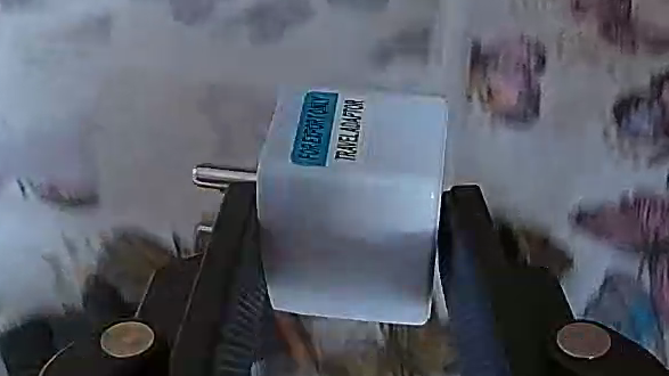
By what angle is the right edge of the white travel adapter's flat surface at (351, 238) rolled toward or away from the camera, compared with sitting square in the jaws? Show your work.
Normal (right, down, forward): (-0.12, 0.58, -0.81)
Line between the fingertips: (1.00, 0.00, -0.02)
Result: 6° toward.

